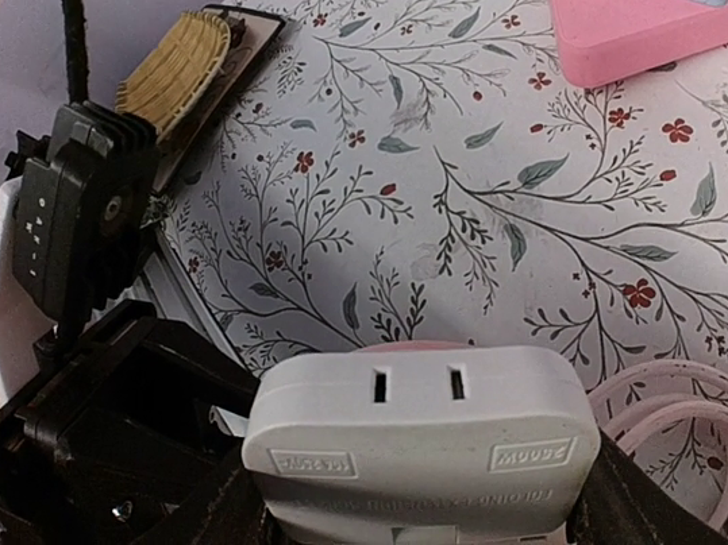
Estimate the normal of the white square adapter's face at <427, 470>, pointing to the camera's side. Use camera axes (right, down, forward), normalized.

(-0.08, 0.48, -0.87)

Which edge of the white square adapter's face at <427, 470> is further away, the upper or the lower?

the lower edge

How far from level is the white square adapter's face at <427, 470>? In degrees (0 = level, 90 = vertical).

52 degrees

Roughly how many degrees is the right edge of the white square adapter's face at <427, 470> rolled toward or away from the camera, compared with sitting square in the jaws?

away from the camera by 1 degree

